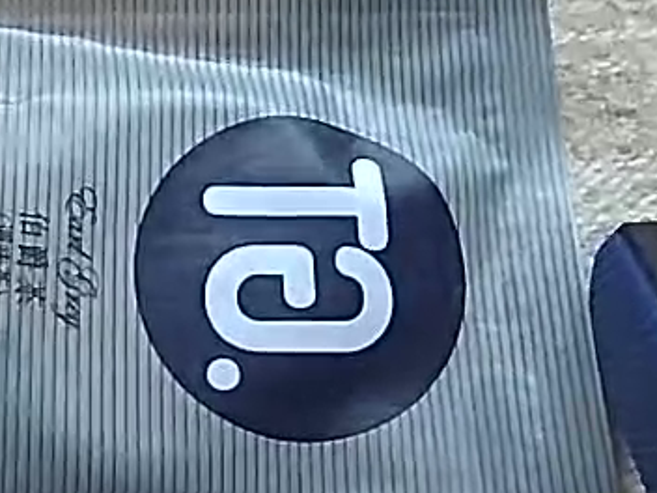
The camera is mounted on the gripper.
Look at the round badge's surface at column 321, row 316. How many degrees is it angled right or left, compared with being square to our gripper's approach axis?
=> Right by 12°
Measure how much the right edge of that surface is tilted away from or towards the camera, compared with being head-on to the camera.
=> Away from the camera by 12°
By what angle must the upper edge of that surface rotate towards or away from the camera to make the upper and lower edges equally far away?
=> Turn it towards the camera by 5°
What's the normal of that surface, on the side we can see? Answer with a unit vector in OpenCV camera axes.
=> x=0.21, y=-0.15, z=-0.97
